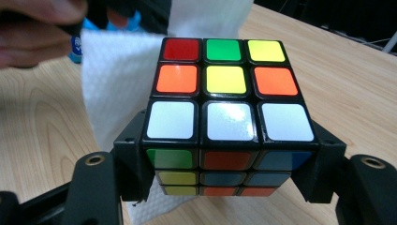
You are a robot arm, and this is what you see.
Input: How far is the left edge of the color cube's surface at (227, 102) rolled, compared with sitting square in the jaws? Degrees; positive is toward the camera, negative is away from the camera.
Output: -1
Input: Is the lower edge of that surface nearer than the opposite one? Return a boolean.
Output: true
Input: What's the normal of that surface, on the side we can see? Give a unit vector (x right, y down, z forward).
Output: [0.00, -0.52, -0.85]
